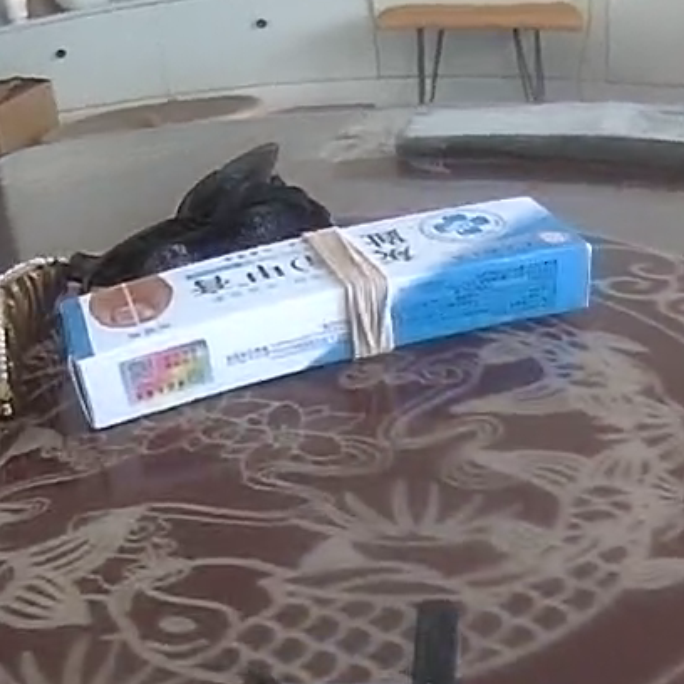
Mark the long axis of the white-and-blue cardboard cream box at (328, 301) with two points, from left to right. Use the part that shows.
(71, 378) and (590, 247)

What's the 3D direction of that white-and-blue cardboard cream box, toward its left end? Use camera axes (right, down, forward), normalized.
(-0.94, 0.25, -0.24)

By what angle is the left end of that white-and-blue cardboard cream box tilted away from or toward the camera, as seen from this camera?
Toward the camera by 15°.

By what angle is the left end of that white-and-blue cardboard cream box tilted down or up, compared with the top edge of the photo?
Down by 14°.

